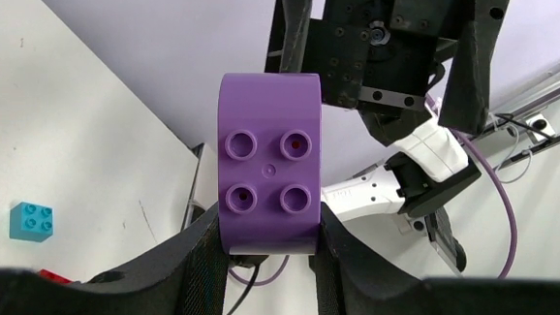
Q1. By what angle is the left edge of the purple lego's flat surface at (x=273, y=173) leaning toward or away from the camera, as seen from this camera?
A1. 4° away from the camera.

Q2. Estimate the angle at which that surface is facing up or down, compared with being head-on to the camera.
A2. 6° down.

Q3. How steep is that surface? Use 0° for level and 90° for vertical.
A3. 78°.

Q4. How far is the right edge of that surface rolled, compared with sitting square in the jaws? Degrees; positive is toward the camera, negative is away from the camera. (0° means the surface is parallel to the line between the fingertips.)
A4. 1

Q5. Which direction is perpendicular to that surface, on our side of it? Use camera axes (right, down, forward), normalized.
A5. (-0.05, 0.07, -1.00)

